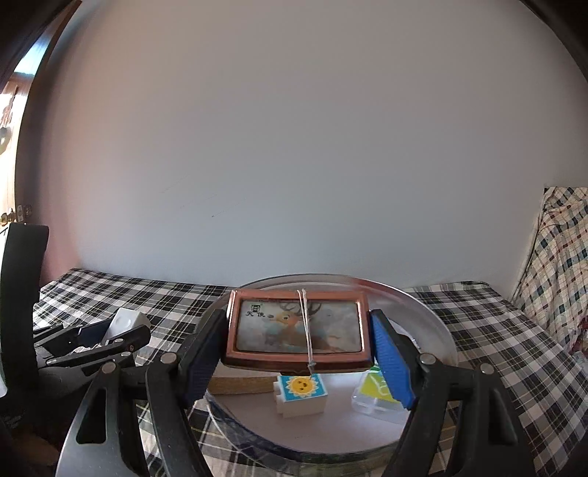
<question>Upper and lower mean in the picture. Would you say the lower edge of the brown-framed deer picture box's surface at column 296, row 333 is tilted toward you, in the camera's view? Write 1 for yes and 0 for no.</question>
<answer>1</answer>
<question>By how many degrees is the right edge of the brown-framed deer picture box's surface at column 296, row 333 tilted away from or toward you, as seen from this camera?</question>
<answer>0 degrees</answer>
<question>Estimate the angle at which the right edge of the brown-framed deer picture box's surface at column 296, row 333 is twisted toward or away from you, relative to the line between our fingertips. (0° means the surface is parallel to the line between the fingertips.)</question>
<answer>toward by 1 degree</answer>
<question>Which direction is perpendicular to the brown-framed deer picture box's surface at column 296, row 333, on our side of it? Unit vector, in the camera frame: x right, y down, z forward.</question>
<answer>x=-0.01, y=-0.71, z=-0.71</answer>
